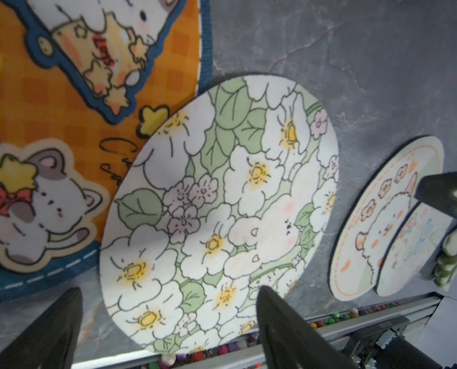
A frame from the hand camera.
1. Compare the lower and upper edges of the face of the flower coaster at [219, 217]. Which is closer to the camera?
the upper edge
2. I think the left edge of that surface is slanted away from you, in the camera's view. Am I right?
nope
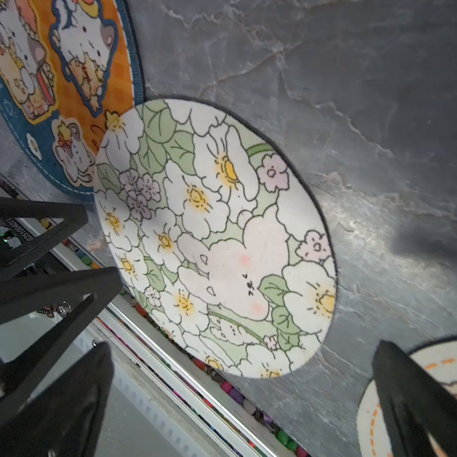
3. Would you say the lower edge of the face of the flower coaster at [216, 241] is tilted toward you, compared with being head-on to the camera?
nope
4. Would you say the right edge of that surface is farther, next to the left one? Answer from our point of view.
nope
